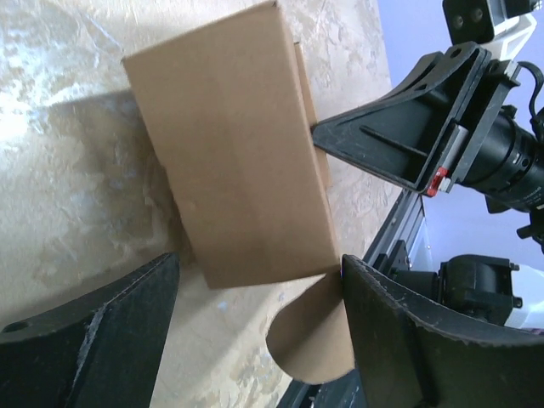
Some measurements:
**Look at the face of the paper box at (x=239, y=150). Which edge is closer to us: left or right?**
The right edge

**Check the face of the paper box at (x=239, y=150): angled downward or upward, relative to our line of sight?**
Downward

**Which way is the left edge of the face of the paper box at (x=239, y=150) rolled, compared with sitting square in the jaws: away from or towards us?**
Away from us

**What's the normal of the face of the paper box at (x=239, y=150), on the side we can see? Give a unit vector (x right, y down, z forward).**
(-0.18, 0.30, -0.94)

